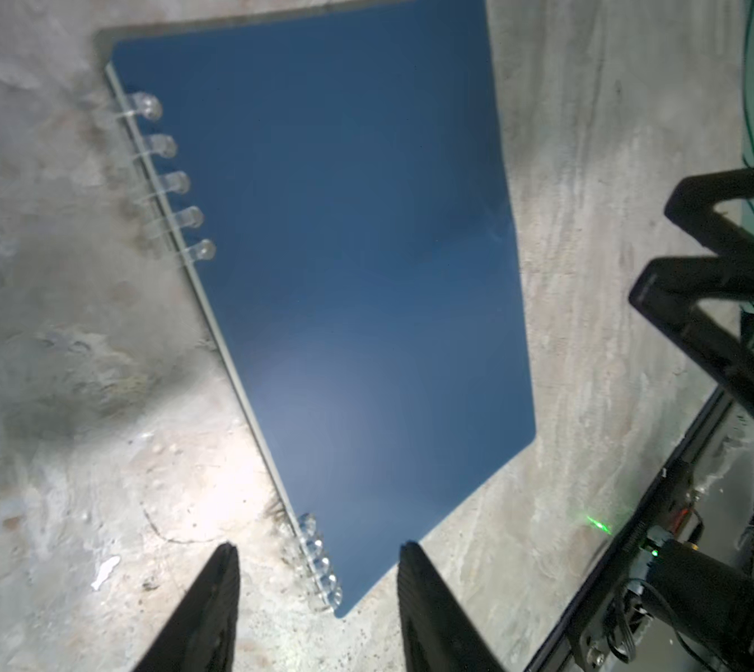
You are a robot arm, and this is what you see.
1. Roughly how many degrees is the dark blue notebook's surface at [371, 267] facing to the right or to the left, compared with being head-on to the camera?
to the right by 36 deg
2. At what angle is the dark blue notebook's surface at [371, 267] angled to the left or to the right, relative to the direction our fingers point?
to the right by 29 deg
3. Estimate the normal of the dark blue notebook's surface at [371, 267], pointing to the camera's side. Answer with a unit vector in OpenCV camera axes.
x=0.60, y=0.15, z=-0.78
